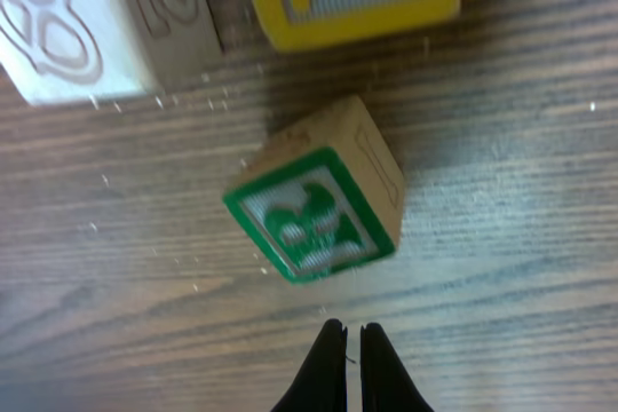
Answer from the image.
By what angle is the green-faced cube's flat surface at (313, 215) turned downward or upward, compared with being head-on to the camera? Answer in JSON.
{"direction": "down", "degrees": 30}
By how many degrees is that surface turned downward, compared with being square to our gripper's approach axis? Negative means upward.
4
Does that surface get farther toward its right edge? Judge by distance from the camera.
No.
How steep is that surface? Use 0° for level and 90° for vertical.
6°.
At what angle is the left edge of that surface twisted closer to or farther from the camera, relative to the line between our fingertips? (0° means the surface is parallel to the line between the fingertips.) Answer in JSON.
{"direction": "farther", "degrees": 4}
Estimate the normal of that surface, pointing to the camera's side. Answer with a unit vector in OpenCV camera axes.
[-0.21, 0.47, -0.86]
